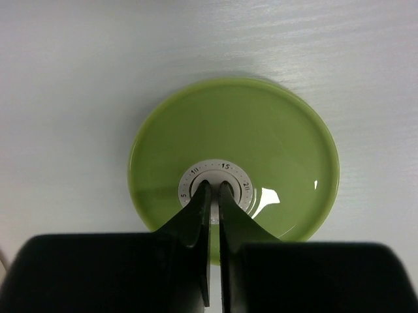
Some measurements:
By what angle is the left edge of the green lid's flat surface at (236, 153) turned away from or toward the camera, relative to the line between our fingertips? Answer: Away by 1 degree.
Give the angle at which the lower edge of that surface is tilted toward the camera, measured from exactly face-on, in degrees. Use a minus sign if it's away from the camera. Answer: -18
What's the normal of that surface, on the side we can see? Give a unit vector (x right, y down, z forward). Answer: x=-0.05, y=0.32, z=-0.95
